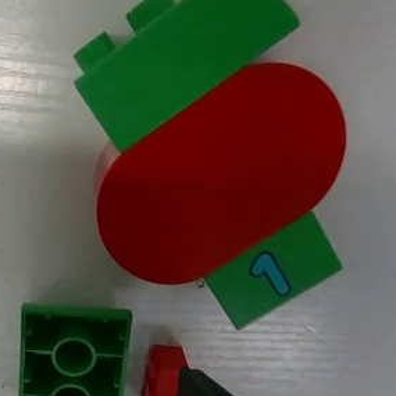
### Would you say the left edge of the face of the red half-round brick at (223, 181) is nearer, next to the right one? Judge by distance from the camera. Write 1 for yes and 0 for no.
1

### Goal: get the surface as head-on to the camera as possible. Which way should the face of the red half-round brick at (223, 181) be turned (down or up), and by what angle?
Turn it 12 deg up

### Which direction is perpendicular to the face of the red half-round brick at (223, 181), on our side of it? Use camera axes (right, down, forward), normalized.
[0.19, 0.23, -0.95]

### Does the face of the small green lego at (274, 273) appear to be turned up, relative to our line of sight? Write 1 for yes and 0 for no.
0

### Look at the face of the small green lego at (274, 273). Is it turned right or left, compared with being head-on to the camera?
Right

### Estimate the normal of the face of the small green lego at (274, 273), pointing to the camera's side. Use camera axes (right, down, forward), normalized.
[0.19, 0.21, -0.96]

